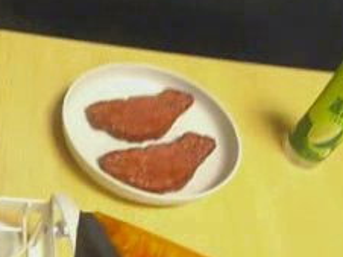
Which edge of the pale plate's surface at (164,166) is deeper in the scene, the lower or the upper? Upper
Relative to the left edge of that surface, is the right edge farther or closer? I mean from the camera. Farther
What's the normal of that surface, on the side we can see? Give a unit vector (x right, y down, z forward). (0.36, -0.63, -0.69)
